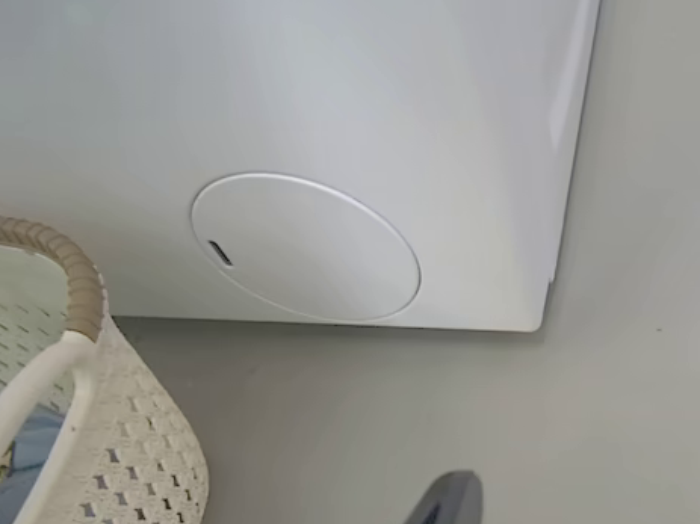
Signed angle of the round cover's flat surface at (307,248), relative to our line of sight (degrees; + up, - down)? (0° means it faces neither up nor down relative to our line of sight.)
-53

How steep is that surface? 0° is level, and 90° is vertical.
90°

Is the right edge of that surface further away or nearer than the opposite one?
nearer

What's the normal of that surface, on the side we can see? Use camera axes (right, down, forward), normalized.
x=-0.26, y=0.78, z=-0.57

